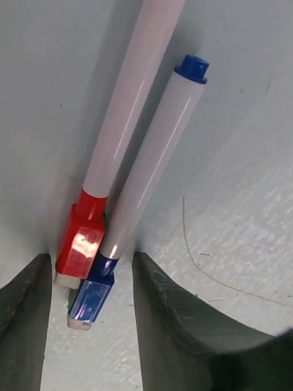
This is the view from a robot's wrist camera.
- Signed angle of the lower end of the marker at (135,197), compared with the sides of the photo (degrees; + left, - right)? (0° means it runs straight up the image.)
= 24
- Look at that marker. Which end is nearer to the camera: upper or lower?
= Upper
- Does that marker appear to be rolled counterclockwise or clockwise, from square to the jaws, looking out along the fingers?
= Clockwise
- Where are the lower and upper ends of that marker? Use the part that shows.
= (76,330) and (196,57)
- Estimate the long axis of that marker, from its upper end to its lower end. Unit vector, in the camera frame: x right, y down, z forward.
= [-0.37, 0.83, 0.42]
